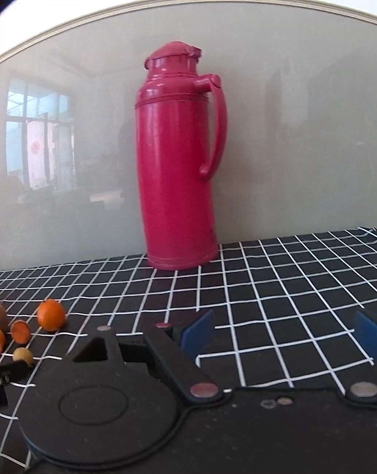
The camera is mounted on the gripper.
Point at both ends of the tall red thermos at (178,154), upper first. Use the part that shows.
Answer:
(185,41) and (184,269)
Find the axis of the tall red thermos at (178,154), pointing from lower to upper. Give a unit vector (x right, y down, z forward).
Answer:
(-0.07, -0.96, -0.26)
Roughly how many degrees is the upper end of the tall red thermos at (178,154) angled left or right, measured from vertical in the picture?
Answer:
0°
